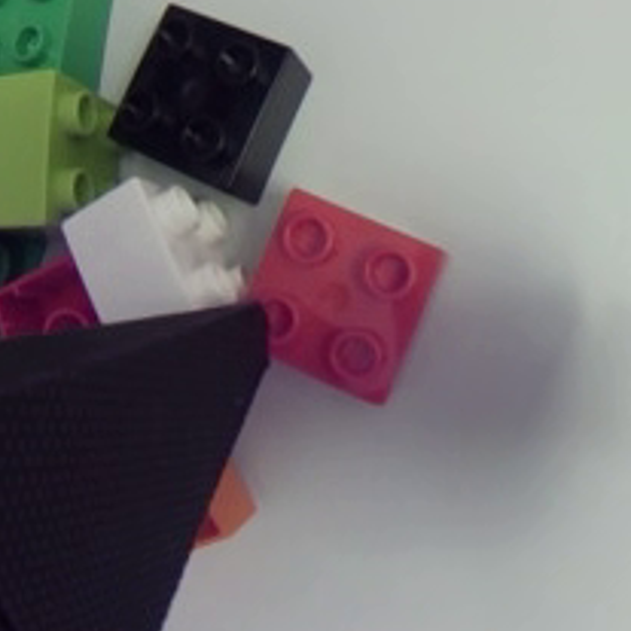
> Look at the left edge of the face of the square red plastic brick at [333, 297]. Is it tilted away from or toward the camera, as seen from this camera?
Away.
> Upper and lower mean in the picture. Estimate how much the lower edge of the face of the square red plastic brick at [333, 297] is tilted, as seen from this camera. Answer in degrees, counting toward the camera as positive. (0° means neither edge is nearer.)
-1
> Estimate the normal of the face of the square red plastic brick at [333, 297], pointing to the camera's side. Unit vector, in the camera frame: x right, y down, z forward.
x=-0.20, y=0.05, z=-0.98
